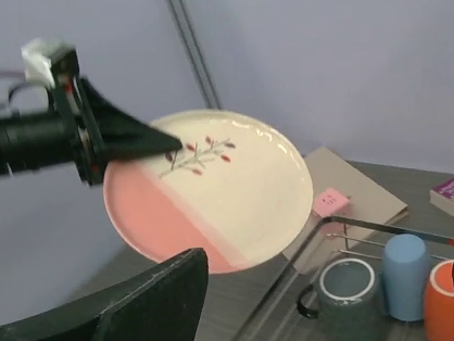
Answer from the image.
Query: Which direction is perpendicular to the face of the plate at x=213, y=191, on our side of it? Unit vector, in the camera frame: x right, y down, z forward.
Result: (0.06, -0.62, -0.78)
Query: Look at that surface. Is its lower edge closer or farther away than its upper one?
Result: closer
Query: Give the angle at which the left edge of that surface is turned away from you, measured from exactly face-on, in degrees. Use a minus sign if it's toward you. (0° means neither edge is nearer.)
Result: -2
